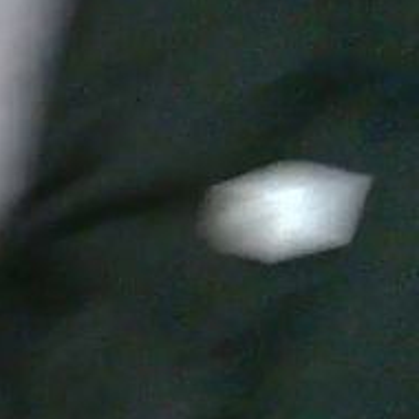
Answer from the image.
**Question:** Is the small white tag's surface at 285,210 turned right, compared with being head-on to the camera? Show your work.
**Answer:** Normal (right, down, forward): x=0.55, y=-0.15, z=-0.82
Result: Yes

